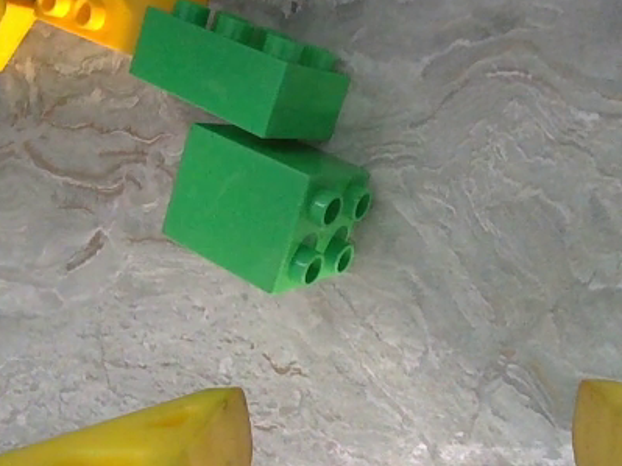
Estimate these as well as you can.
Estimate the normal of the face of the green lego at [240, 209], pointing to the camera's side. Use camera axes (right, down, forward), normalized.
[-0.52, 0.12, -0.85]
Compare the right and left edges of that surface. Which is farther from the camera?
left
